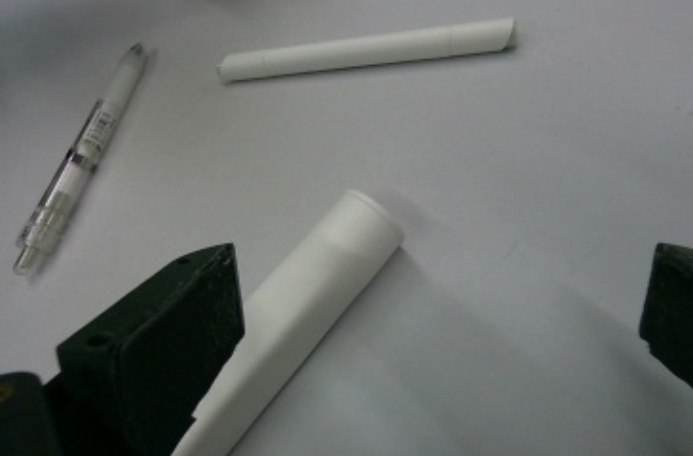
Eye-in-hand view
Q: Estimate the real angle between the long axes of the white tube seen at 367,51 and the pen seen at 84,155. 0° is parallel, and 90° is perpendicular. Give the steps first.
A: Ends: right 513,33; left 217,69
Axis, left to right (right, down, forward): x=0.93, y=-0.01, z=-0.36
Other ends: upper 144,46; lower 18,274
Other axis, lower to upper: x=0.08, y=-0.85, z=0.51
Result: 84 degrees
